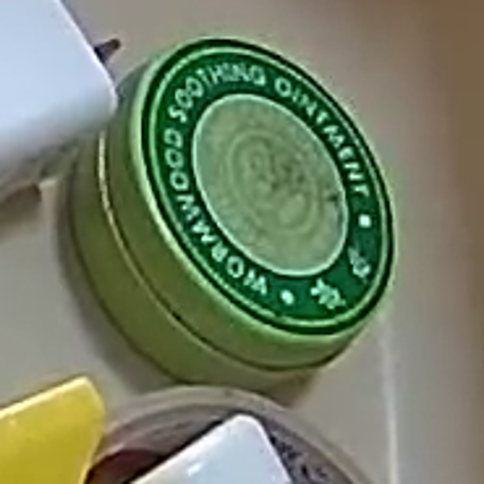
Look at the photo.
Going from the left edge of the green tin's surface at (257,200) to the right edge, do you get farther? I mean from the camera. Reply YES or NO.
YES
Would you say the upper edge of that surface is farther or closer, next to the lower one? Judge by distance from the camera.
farther
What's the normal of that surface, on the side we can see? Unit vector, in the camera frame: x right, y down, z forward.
x=0.54, y=-0.42, z=-0.73
